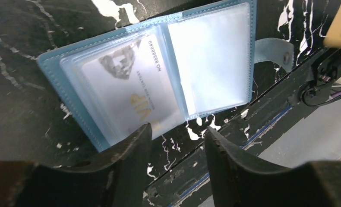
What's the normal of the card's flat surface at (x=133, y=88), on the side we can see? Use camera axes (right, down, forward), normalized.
x=0.43, y=0.46, z=-0.78

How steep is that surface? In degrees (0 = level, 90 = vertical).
1°

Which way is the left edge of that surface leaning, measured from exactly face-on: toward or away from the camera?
toward

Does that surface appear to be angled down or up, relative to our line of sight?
down

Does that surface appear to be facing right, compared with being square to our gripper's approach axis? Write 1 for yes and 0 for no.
1

